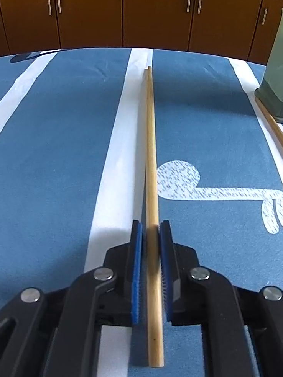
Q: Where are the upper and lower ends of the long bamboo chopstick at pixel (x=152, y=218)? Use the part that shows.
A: (x=149, y=66) and (x=155, y=367)
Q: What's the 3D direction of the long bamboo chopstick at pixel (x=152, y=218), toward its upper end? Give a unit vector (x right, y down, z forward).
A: (0.01, -0.82, 0.57)
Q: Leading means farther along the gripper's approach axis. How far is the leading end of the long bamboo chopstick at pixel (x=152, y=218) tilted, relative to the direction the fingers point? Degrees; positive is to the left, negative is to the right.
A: 1
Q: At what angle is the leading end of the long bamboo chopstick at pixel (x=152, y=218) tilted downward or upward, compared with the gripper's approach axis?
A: up by 36°
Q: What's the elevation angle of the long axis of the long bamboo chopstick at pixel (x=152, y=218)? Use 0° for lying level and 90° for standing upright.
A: 0°
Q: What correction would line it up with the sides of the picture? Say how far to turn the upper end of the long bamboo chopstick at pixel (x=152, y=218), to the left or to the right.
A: turn it right by 1°
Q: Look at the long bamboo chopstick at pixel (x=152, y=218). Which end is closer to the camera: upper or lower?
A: lower
